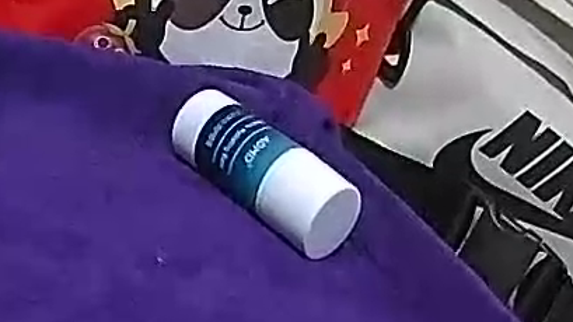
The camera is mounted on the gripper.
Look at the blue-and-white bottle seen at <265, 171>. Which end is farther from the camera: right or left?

Left

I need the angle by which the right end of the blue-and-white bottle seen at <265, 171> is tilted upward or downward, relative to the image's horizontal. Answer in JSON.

{"direction": "down", "degrees": 38}

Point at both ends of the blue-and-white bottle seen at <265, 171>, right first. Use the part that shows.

<347, 239> and <179, 108>

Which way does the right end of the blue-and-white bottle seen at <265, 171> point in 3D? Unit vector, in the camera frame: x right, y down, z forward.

[0.73, 0.53, -0.44]

